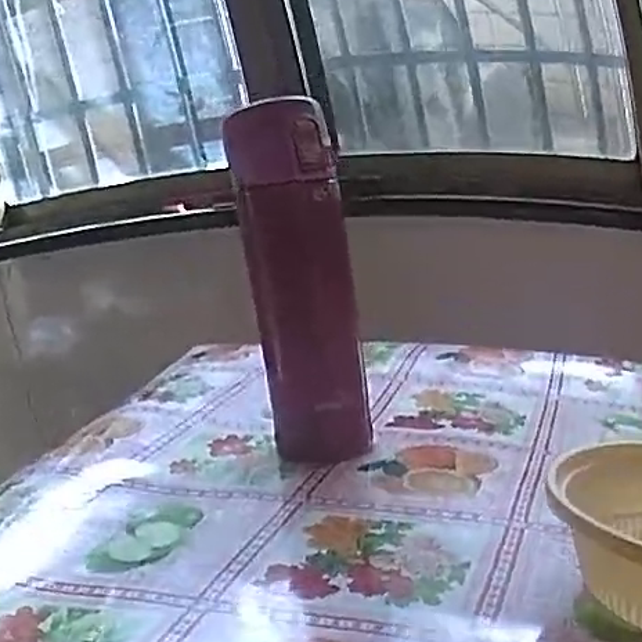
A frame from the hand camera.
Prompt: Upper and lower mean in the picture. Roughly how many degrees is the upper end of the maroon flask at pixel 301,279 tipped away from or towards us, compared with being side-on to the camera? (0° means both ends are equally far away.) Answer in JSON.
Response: {"direction": "towards", "degrees": 9}

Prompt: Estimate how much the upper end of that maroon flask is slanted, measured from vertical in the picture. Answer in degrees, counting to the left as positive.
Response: 9

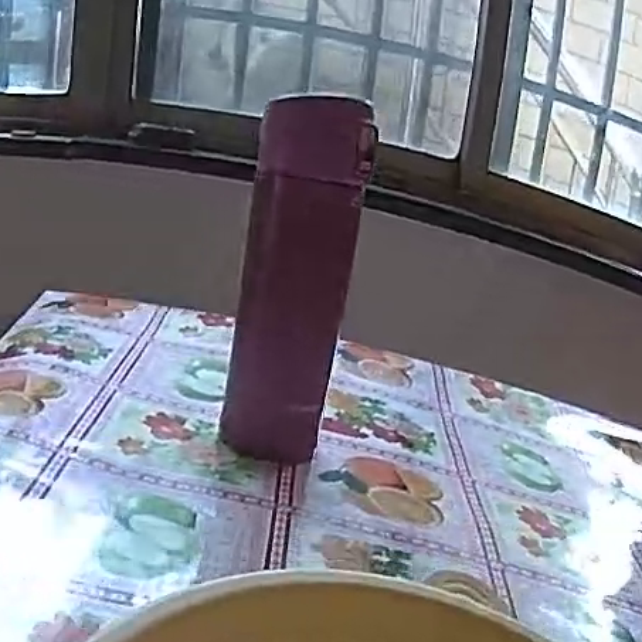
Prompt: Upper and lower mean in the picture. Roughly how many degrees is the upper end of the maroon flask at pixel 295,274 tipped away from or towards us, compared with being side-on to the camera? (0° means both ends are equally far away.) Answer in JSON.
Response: {"direction": "towards", "degrees": 12}

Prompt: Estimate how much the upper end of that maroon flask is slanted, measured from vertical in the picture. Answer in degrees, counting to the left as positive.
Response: -8

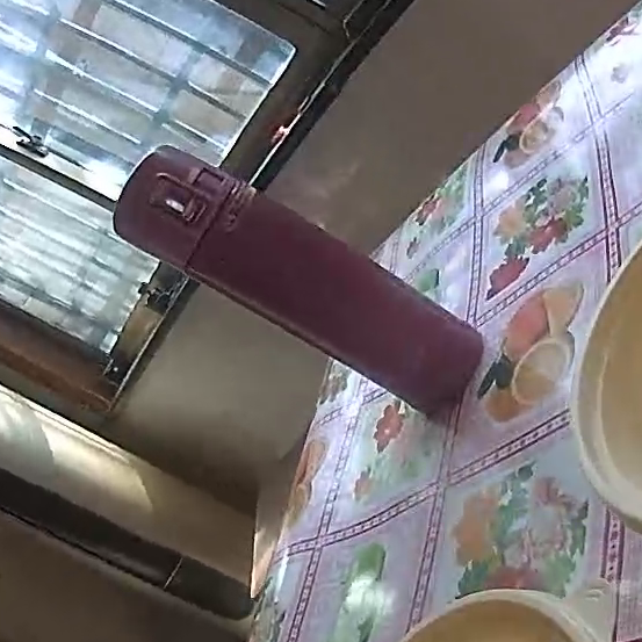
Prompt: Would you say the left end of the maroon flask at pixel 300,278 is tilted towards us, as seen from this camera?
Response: Yes

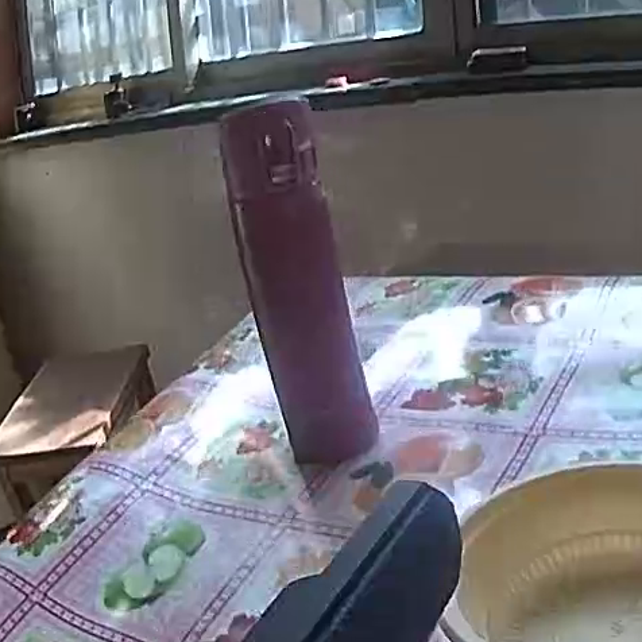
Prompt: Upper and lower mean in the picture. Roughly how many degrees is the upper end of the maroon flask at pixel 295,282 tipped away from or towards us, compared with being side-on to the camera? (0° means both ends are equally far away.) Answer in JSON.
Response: {"direction": "towards", "degrees": 20}

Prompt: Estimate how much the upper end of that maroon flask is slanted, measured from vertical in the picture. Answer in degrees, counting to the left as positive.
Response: 12

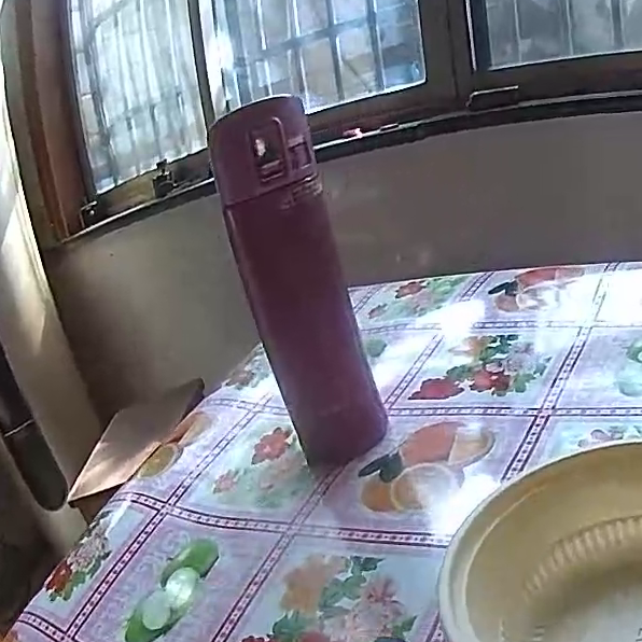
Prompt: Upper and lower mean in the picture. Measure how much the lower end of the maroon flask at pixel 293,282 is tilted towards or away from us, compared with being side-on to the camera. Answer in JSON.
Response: {"direction": "away", "degrees": 17}

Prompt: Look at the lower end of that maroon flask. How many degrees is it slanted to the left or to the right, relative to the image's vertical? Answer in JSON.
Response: {"direction": "right", "degrees": 16}

